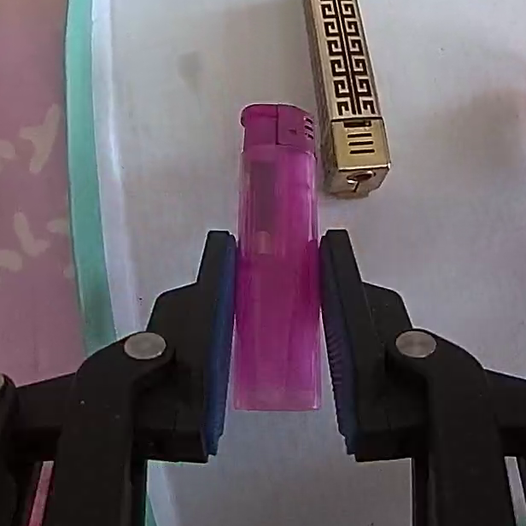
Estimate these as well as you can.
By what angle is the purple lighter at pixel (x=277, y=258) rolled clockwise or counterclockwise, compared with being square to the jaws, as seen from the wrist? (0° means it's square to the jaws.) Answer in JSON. {"direction": "none", "degrees": 0}
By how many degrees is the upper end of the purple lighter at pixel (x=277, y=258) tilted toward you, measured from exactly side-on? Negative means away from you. -7
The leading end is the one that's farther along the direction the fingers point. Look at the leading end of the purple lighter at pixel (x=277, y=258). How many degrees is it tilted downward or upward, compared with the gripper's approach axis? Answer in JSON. {"direction": "up", "degrees": 53}
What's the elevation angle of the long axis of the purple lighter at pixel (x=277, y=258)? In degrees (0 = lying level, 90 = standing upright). 7°
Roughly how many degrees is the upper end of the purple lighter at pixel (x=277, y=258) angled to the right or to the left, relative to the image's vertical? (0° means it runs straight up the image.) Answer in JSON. {"direction": "none", "degrees": 0}
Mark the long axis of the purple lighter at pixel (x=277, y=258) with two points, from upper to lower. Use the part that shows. (x=278, y=104) and (x=276, y=410)
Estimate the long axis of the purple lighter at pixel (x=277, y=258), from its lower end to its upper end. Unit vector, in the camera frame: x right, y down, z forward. x=0.01, y=-1.00, z=0.10
